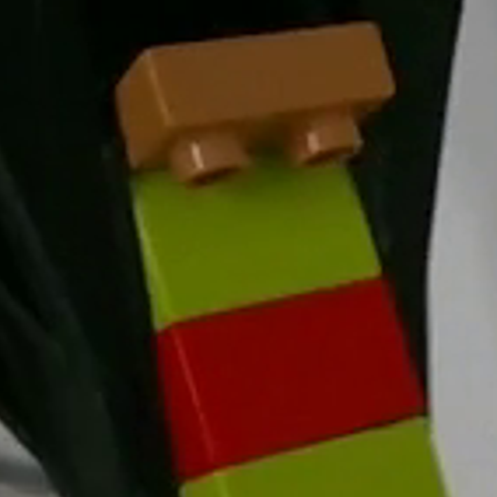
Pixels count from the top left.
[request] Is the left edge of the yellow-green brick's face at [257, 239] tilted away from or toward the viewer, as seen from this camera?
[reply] toward
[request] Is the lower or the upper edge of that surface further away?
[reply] the upper edge
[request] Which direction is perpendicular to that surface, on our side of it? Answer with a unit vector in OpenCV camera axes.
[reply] (0.39, -0.17, -0.91)
